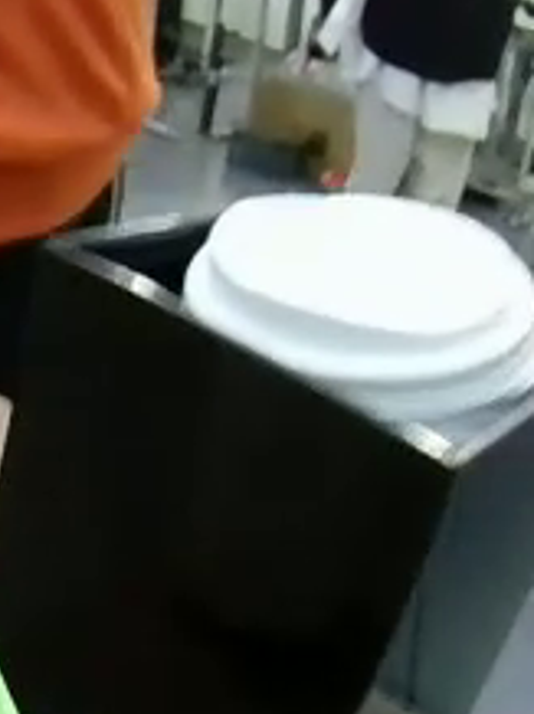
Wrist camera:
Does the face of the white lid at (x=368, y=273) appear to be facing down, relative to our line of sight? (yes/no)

No

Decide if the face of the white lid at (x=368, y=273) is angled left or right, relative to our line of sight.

Right

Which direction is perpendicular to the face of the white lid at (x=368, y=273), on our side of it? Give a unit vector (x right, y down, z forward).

[0.14, -0.88, -0.46]

